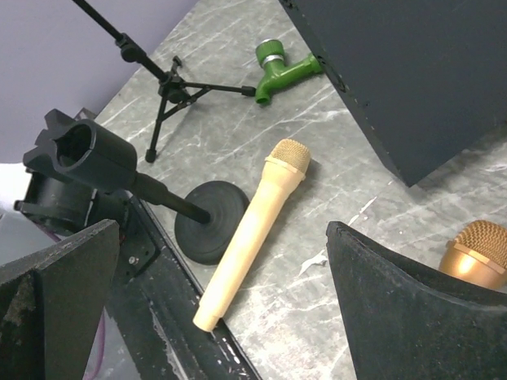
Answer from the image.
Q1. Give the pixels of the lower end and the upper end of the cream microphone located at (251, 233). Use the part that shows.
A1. (199, 328) and (299, 142)

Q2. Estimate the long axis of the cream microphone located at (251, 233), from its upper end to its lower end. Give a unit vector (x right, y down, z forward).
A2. [-0.47, 0.88, 0.00]

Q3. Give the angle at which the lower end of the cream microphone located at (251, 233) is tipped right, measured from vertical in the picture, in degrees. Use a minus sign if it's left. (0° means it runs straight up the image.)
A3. -28

